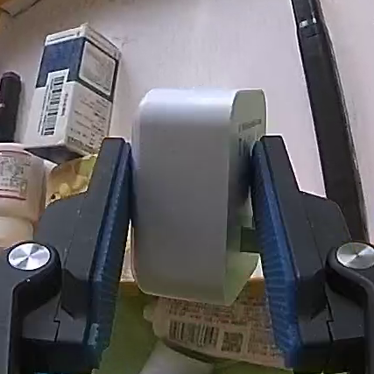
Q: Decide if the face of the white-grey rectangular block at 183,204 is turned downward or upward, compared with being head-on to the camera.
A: downward
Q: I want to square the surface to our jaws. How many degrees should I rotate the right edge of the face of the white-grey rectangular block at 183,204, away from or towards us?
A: turn it 17° away from us
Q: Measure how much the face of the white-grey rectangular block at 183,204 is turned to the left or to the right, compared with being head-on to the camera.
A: 17° to the left
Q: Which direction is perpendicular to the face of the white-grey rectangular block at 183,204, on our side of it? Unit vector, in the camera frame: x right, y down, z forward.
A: [-0.28, 0.13, -0.95]
